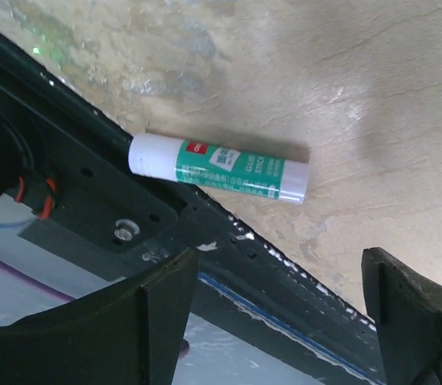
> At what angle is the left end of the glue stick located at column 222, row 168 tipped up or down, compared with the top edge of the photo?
11 degrees up.
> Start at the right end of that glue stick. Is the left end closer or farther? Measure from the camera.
Farther.
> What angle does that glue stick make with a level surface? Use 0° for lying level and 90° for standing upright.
1 degree.
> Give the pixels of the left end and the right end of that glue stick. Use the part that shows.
column 129, row 149 and column 306, row 185
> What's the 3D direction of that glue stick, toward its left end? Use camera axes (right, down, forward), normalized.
x=-0.97, y=-0.20, z=0.17
